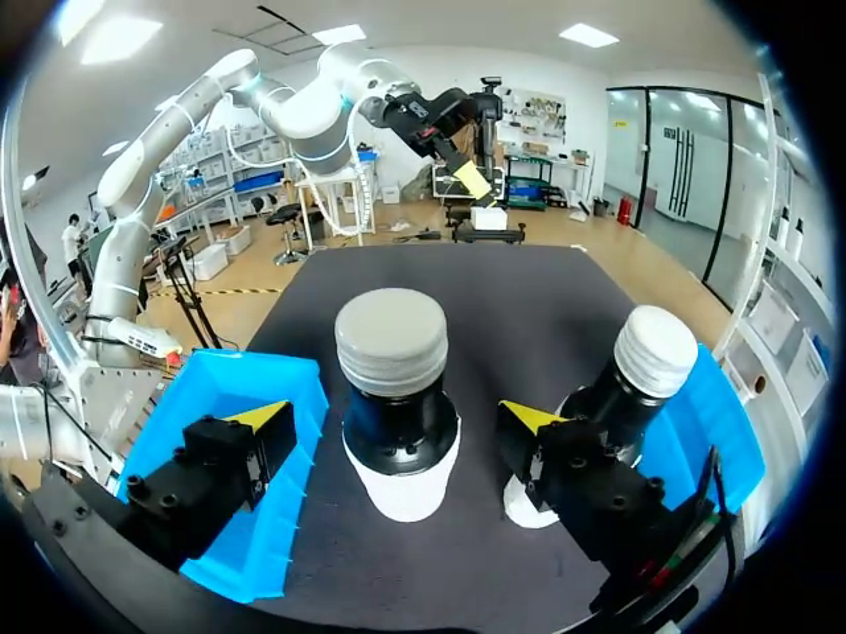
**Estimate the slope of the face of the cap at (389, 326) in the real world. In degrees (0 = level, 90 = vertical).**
5 degrees

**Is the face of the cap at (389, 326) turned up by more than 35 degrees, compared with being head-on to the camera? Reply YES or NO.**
YES

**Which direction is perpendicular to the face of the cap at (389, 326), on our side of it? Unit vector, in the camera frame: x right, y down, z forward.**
(0.01, -0.74, -0.67)

